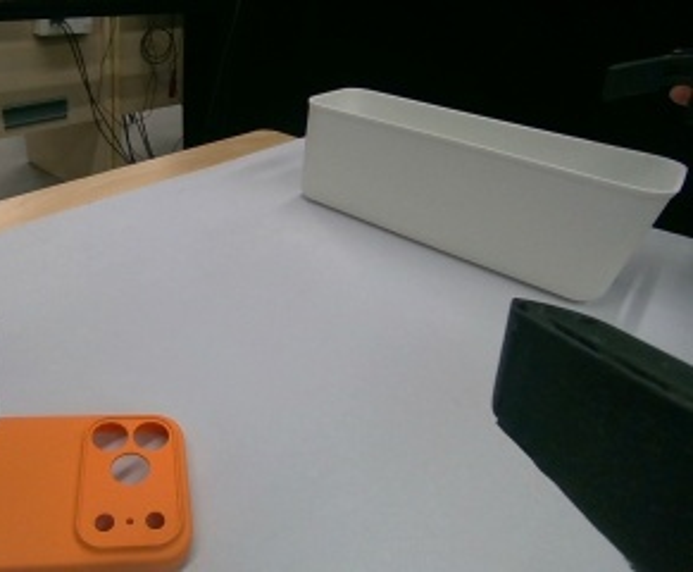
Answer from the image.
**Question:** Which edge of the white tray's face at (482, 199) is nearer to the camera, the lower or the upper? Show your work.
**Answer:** Normal (right, down, forward): (-0.50, 0.41, -0.76)
Result: upper

